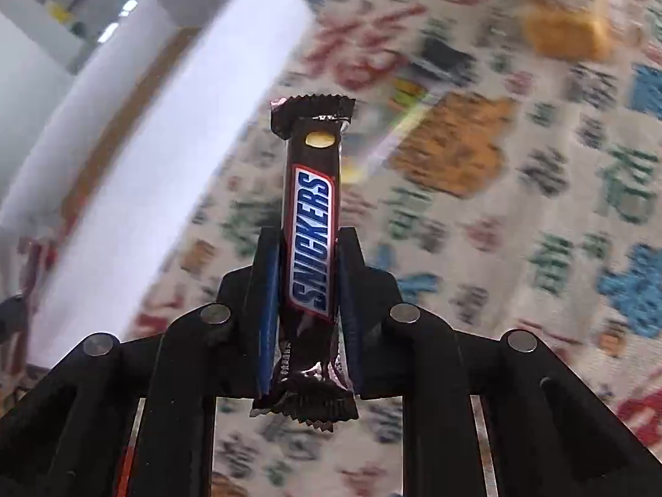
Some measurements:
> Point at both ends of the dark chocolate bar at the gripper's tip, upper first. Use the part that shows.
(313, 96) and (305, 429)
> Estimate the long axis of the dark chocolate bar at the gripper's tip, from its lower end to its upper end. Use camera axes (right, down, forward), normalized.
x=0.00, y=-0.97, z=0.26
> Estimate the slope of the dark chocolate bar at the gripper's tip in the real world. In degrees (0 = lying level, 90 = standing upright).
3°
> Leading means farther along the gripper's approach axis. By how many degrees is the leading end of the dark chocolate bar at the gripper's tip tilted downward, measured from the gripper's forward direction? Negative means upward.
-44
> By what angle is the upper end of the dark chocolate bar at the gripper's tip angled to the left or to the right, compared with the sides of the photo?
Right by 1°
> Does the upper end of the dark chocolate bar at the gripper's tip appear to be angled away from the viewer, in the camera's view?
Yes
